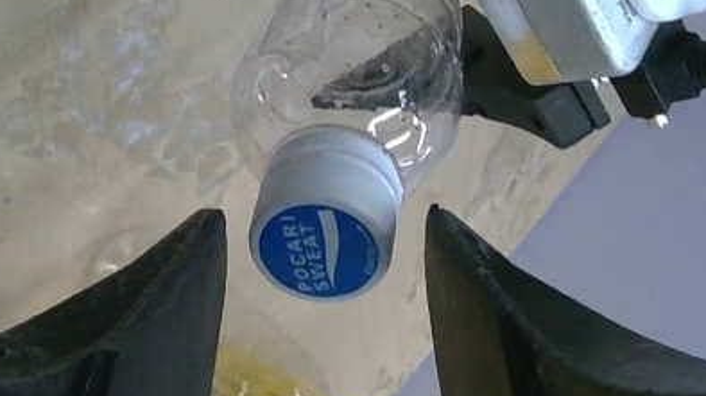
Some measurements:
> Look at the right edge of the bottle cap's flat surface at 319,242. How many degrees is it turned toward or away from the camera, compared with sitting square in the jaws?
12 degrees toward
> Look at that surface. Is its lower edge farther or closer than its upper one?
farther
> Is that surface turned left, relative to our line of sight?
yes
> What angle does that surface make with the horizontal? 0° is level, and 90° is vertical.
54 degrees
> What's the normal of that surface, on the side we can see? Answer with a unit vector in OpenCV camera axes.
[-0.18, 0.56, -0.81]
